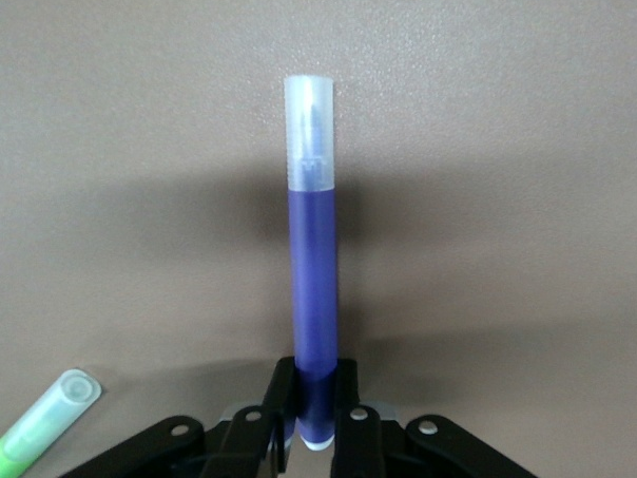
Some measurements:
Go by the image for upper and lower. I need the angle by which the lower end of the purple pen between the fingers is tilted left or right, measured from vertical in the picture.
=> 2 degrees right
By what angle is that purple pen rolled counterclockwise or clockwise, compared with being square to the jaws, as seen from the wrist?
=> 0 degrees
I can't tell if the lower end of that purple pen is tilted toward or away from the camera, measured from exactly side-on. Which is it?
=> Away from the camera
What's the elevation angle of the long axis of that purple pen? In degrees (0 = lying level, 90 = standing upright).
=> 3 degrees
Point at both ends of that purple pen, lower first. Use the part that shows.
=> (319, 450) and (308, 75)
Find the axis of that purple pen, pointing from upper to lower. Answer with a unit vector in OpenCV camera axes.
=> x=0.03, y=0.98, z=0.20
